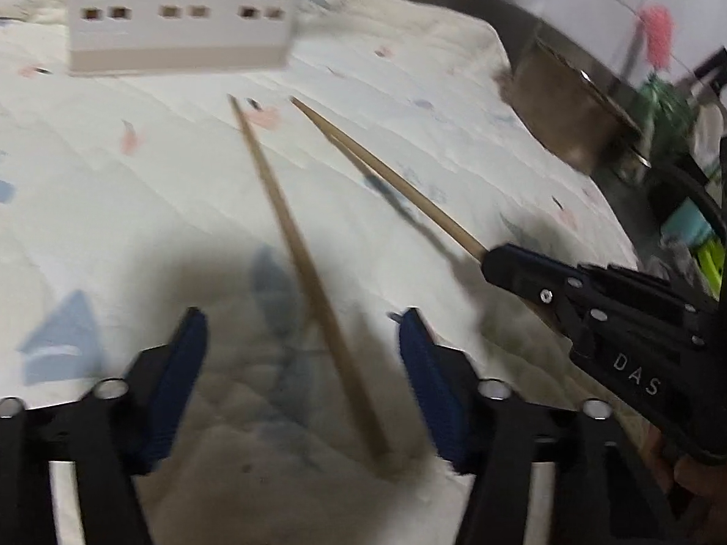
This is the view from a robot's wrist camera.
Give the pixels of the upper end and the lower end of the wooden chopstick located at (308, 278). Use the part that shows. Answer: (234, 94) and (385, 458)
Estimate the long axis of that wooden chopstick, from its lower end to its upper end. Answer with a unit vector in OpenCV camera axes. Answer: [-0.41, -0.82, 0.40]
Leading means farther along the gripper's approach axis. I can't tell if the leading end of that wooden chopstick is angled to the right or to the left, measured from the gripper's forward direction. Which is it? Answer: Left.
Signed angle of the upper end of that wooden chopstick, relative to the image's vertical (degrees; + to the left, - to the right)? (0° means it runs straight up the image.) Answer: 23
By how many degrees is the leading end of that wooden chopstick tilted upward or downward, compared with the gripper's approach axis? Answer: 37° up.
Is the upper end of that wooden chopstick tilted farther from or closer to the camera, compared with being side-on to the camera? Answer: Farther.
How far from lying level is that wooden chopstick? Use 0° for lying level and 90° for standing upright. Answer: 0°.
